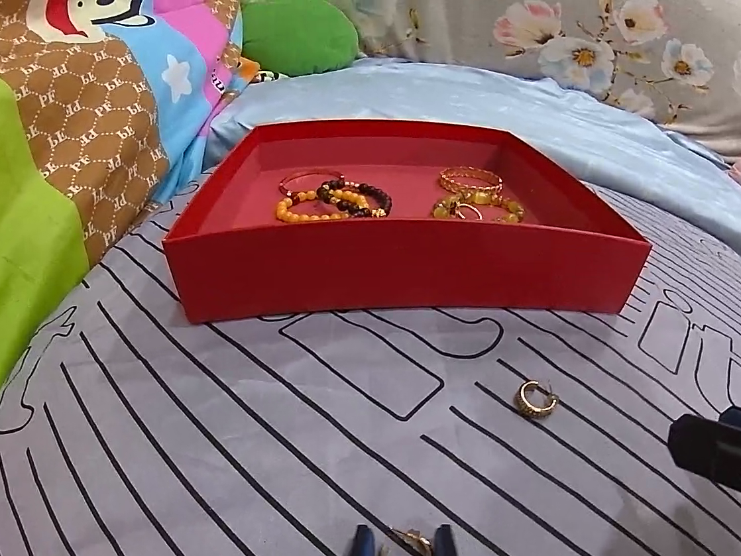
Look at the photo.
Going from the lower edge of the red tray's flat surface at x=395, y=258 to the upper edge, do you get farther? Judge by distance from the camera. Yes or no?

no

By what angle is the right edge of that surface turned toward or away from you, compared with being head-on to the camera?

away from me by 8 degrees

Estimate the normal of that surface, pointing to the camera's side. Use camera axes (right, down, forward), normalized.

x=0.08, y=0.57, z=-0.82

